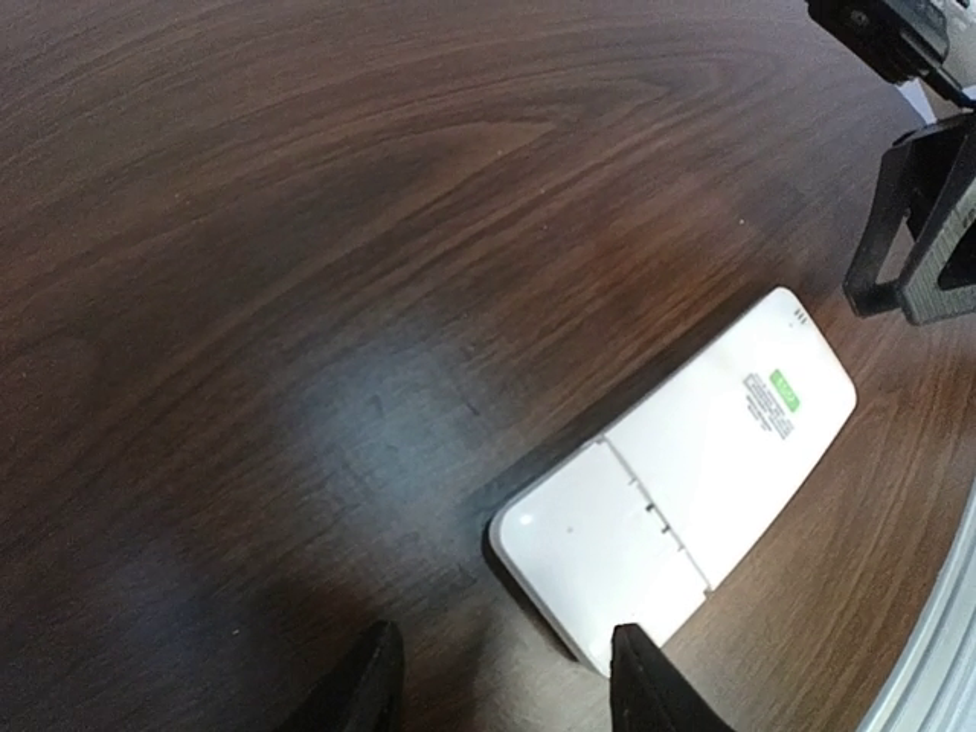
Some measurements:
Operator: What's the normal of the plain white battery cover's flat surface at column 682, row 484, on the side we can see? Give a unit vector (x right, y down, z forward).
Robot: [0.21, -0.33, -0.92]
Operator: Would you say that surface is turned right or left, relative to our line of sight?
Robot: Right
